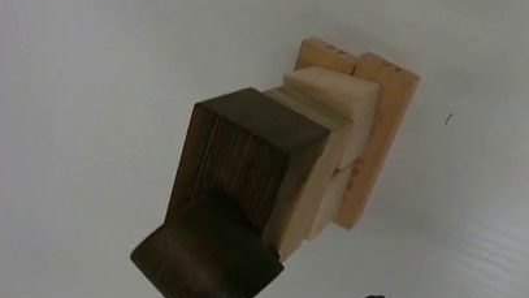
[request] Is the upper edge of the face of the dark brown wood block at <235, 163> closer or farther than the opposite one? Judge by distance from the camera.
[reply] closer
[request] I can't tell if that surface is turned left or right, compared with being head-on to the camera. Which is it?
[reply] left
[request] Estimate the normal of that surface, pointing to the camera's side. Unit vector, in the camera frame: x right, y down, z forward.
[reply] [-0.45, 0.26, -0.85]
